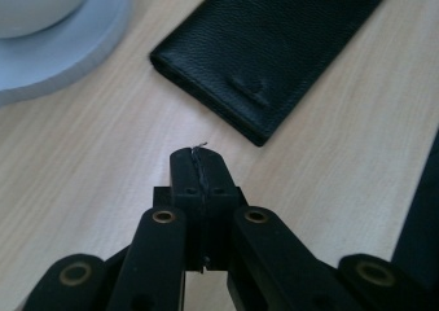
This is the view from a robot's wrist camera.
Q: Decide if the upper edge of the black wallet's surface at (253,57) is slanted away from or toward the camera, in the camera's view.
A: away
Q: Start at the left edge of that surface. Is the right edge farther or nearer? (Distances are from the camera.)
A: farther
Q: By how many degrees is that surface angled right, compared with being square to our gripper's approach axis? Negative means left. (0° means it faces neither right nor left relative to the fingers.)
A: 1
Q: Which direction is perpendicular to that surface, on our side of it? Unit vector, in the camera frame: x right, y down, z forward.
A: x=0.20, y=-0.30, z=-0.93
